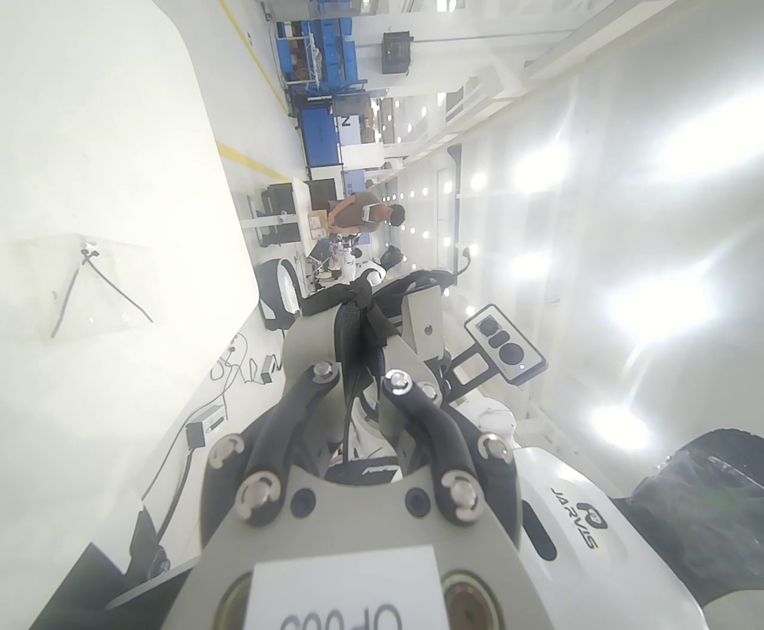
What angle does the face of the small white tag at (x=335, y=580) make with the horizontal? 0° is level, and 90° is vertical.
85°

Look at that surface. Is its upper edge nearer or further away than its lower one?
further away

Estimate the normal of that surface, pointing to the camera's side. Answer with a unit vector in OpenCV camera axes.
x=0.03, y=-0.85, z=-0.52

